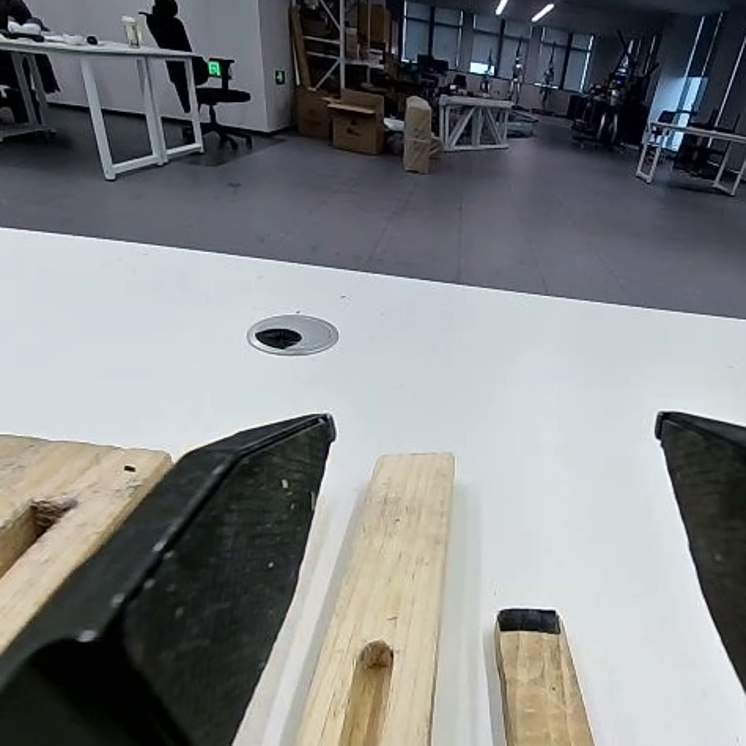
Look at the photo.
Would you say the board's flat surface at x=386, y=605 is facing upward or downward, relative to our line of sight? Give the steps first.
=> Normal (right, down, forward): [-0.02, -0.85, -0.52]
Result: upward
